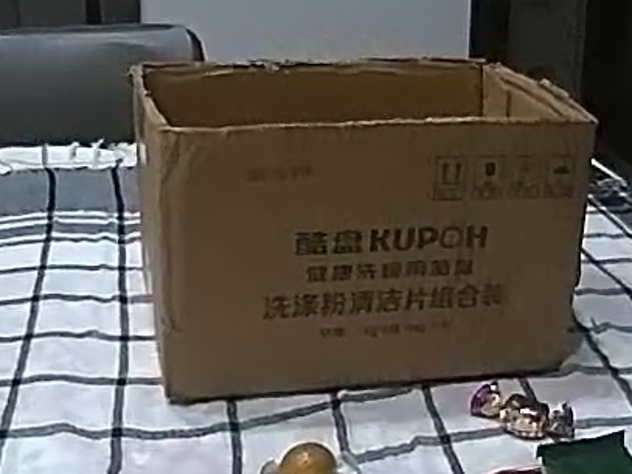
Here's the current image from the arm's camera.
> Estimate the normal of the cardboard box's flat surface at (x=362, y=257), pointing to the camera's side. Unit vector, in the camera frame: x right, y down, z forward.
[0.23, 0.40, -0.89]
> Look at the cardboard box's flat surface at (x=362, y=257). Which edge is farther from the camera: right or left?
Right.
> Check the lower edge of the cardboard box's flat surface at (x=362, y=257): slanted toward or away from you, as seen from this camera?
Away.
